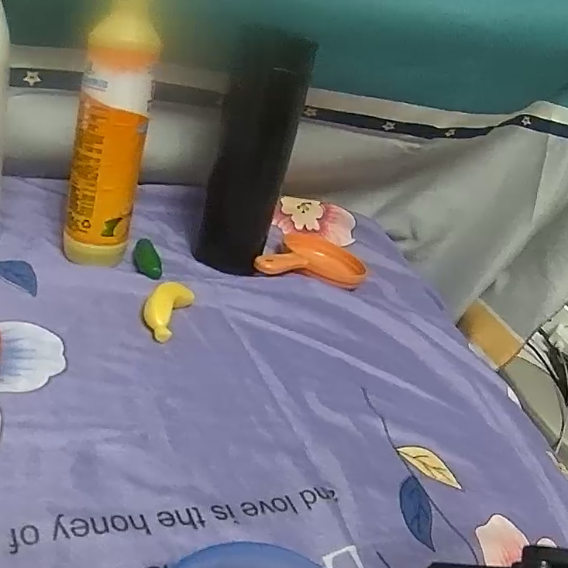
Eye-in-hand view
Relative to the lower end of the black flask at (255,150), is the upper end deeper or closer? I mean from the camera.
Closer

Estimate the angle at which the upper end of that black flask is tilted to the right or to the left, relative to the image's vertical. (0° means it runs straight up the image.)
13° to the right

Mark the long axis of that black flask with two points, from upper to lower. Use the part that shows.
(281,29) and (223,272)

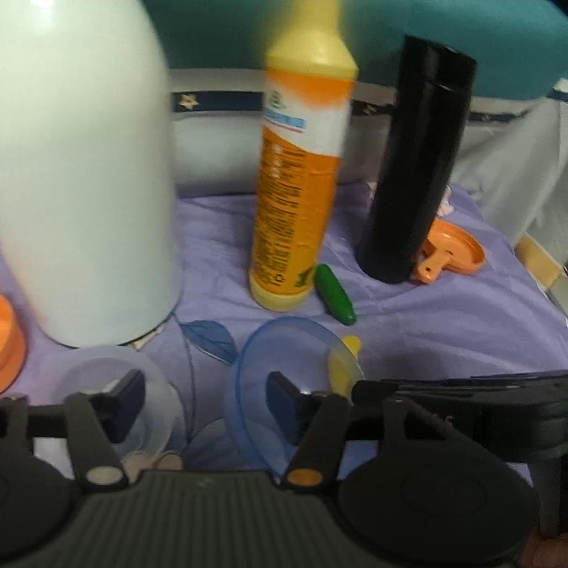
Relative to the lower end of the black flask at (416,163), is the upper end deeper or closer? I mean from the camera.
Closer

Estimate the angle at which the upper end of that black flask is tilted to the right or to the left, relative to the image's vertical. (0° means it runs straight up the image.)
14° to the right

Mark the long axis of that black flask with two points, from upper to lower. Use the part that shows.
(438,43) and (378,280)

